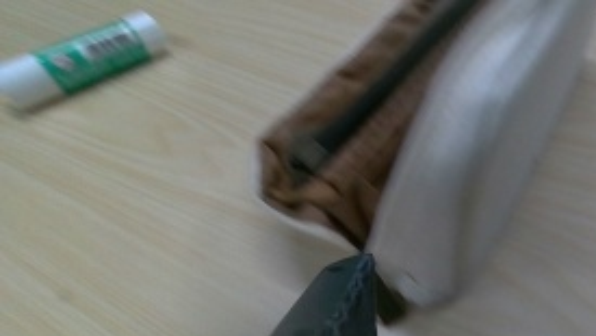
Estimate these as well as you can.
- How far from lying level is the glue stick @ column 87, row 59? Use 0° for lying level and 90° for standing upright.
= 1 deg
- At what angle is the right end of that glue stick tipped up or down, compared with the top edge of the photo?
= 23 deg up
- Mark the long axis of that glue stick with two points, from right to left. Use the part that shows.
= column 160, row 28 and column 3, row 94
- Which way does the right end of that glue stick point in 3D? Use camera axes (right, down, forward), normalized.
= [0.78, -0.55, 0.30]
